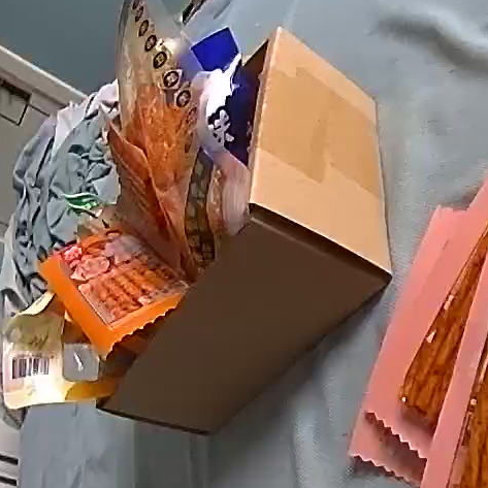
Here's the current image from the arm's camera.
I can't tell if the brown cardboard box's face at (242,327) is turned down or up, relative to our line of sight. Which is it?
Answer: Down.
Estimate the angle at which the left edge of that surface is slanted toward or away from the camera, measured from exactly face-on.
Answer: 3° toward the camera.
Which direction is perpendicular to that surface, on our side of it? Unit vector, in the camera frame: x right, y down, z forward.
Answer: x=0.00, y=0.76, z=-0.65
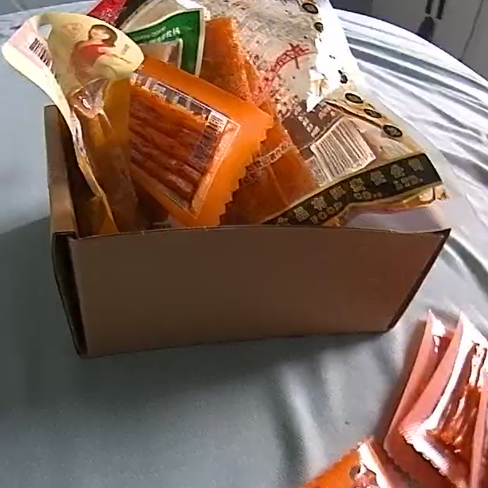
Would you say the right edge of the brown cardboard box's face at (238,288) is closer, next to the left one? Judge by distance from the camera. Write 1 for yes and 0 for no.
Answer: 0
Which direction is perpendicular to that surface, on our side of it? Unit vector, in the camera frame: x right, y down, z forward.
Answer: x=0.26, y=0.66, z=-0.70
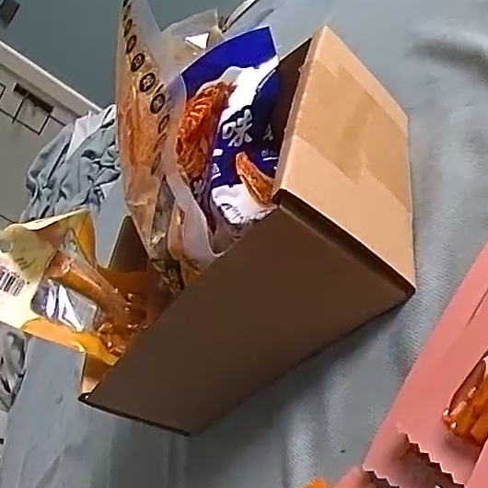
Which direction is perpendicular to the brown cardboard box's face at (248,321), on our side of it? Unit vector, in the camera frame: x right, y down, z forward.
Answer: x=-0.08, y=0.73, z=-0.68
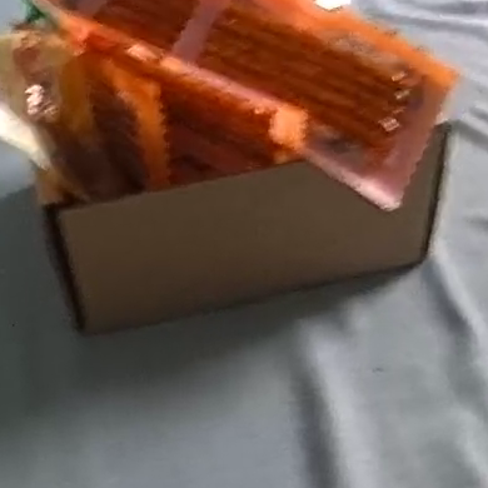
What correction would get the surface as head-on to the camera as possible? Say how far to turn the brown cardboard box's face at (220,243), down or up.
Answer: Turn it 44° up.
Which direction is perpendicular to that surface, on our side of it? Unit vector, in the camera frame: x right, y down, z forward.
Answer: x=0.28, y=0.67, z=-0.69
